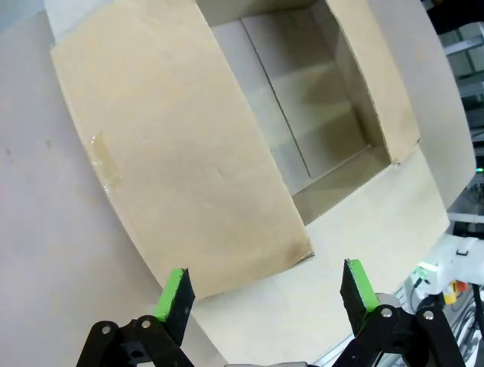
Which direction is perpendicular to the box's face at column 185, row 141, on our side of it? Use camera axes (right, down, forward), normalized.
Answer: x=-0.07, y=0.19, z=-0.98
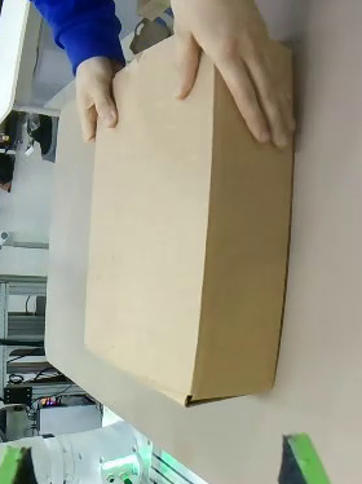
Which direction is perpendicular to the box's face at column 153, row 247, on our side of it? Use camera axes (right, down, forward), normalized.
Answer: x=-0.82, y=-0.09, z=-0.56
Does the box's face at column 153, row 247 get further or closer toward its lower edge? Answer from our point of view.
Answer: Closer.
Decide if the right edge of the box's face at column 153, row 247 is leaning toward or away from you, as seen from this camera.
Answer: Toward.
